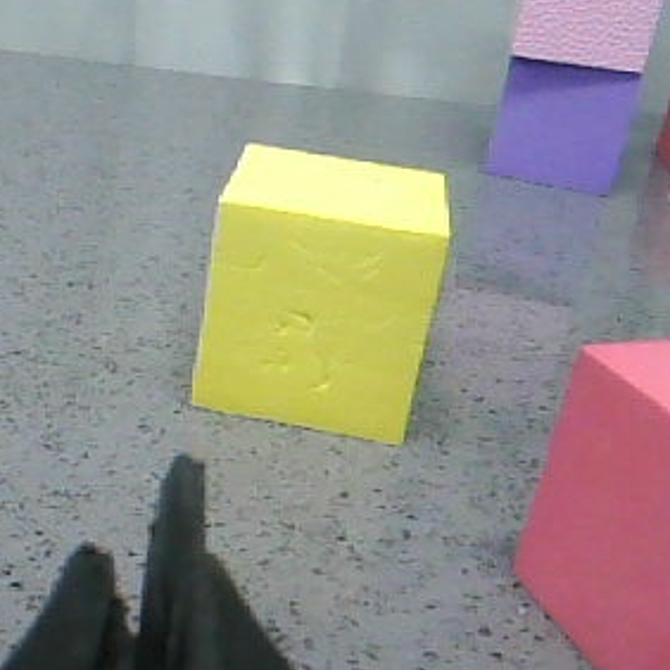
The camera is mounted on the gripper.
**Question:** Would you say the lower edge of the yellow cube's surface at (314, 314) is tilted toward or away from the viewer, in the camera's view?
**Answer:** away

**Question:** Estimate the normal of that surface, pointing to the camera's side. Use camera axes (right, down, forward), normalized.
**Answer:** x=-0.06, y=0.39, z=-0.92

